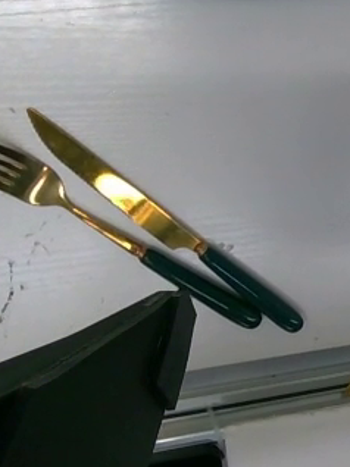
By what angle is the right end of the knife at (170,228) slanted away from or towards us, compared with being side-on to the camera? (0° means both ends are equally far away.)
Away by 9 degrees.
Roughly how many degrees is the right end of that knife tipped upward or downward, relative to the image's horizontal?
Down by 37 degrees.
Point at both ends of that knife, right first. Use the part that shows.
(302,326) and (20,117)
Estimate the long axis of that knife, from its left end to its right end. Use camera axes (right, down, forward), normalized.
[0.78, 0.60, 0.16]
